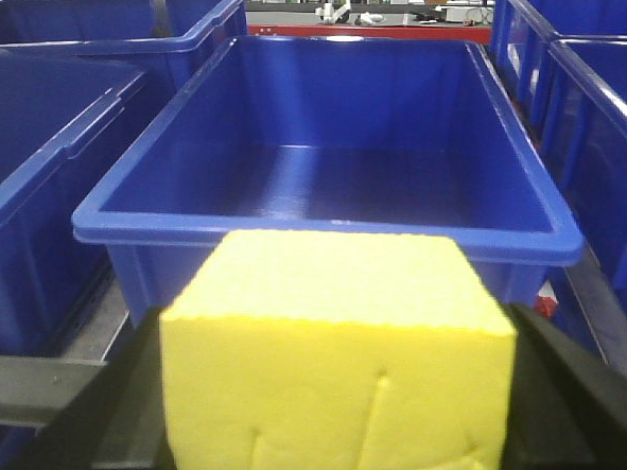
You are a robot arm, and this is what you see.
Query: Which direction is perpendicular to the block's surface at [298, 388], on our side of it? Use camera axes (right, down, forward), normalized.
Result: x=-0.06, y=0.41, z=-0.91
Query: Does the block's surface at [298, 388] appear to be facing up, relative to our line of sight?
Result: no
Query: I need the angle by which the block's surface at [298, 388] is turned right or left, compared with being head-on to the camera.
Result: 6 degrees left
